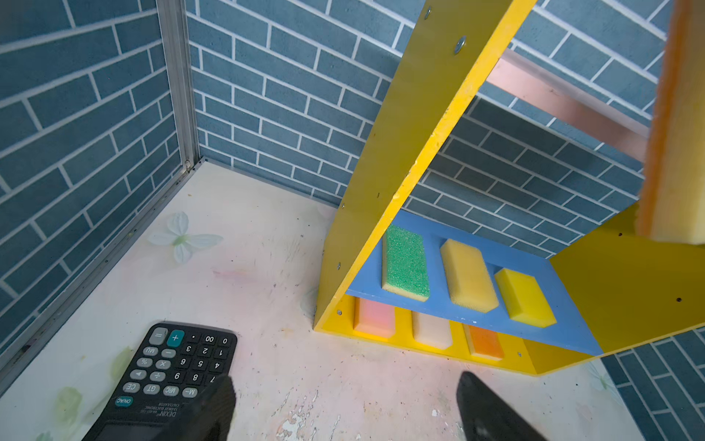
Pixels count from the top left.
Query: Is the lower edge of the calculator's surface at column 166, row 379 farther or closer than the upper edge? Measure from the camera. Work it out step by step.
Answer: Normal (right, down, forward): [0.34, -0.76, -0.56]
Result: Closer
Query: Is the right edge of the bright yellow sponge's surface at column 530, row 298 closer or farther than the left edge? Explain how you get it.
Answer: Normal (right, down, forward): [0.34, -0.65, -0.68]
Result: Farther
